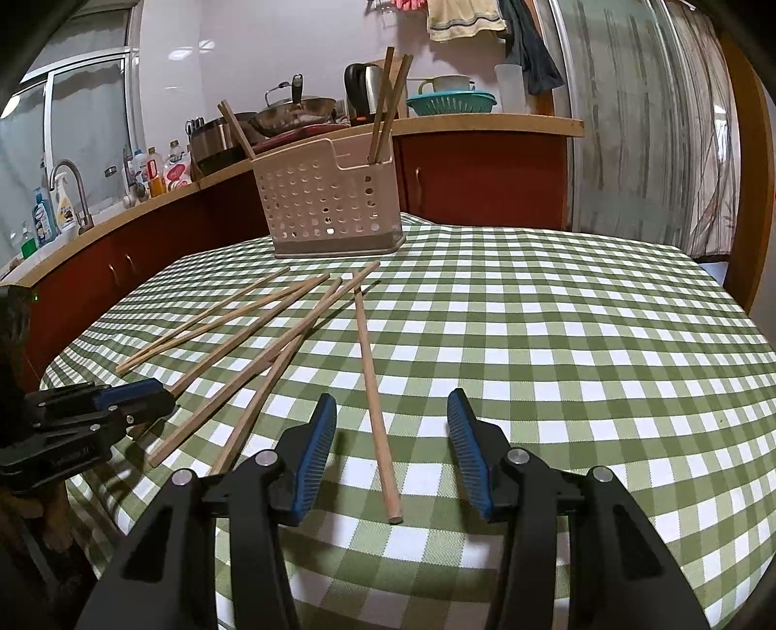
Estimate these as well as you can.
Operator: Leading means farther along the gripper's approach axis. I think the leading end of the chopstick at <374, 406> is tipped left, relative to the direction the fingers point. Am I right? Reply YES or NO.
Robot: YES
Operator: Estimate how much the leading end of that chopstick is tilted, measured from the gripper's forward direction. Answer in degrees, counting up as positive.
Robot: 18
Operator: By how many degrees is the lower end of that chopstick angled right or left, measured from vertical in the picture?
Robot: right by 10°
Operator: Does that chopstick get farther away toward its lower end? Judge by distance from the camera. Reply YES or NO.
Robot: NO
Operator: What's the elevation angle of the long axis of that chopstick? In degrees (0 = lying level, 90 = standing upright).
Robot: 0°
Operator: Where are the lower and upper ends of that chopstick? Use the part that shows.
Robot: <396, 524> and <356, 286>
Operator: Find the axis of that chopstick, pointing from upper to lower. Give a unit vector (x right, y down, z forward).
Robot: [0.15, 0.50, -0.85]
